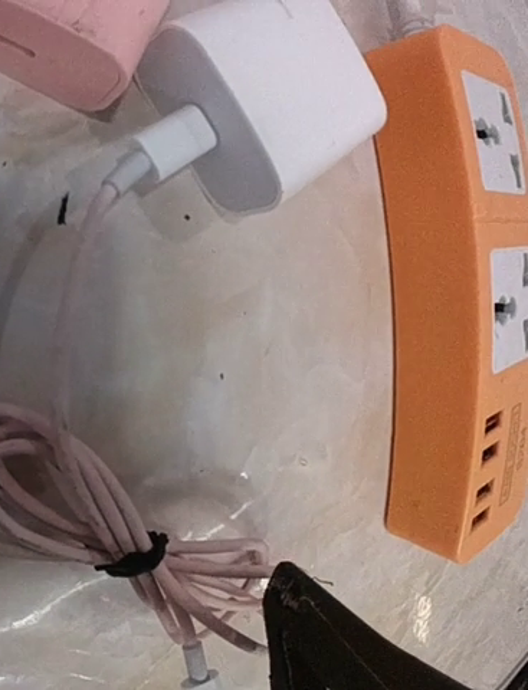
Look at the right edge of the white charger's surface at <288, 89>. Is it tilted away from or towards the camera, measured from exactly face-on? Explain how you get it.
Normal (right, down, forward): (0.58, 0.13, -0.80)
Result: away
